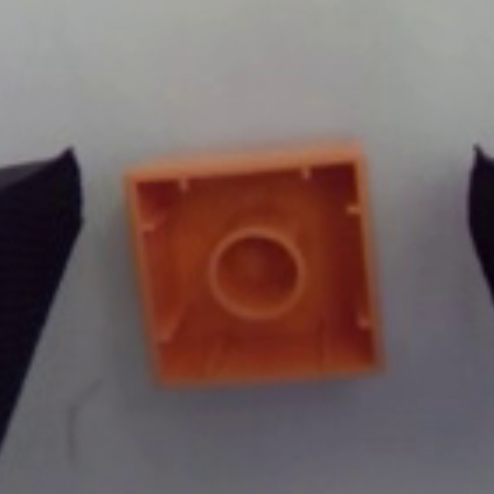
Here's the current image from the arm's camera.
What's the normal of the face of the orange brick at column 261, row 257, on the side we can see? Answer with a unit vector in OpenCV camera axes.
(-0.13, 0.26, -0.96)
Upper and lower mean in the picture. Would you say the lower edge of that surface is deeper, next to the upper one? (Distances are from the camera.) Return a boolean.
True
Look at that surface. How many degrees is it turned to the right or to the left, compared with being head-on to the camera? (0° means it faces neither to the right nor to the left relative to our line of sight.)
Left by 7 degrees.
